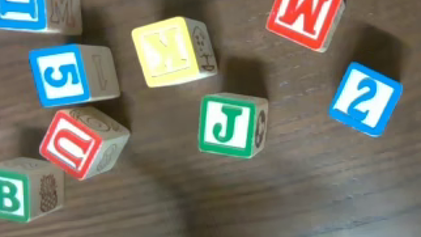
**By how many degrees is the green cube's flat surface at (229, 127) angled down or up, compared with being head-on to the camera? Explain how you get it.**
Normal (right, down, forward): [-0.35, 0.10, -0.93]
Result: Down by 7 degrees.

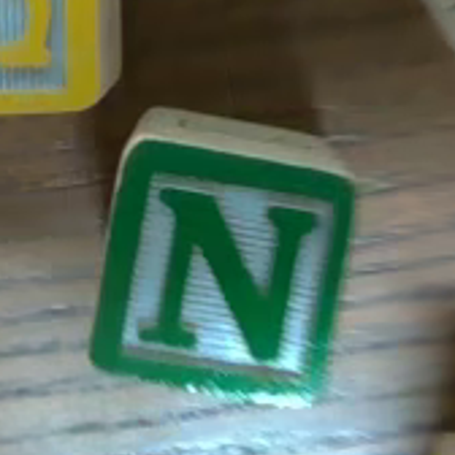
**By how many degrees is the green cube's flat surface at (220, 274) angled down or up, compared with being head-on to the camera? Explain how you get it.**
Normal (right, down, forward): [0.04, 0.26, -0.96]
Result: Down by 18 degrees.

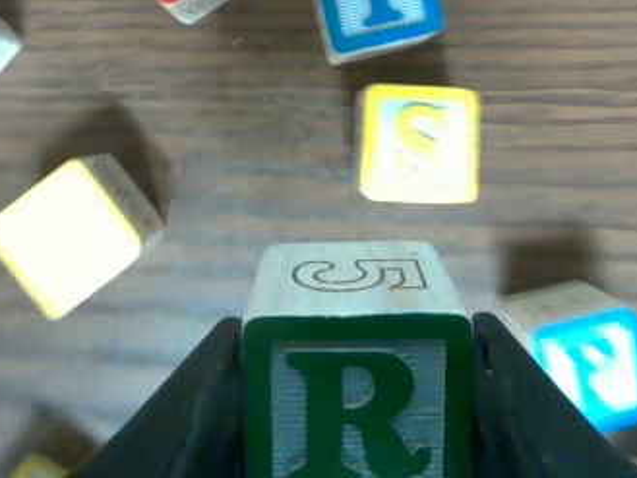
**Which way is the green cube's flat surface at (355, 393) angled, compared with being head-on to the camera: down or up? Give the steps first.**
Normal (right, down, forward): [0.01, 0.27, -0.96]
Result: Down.

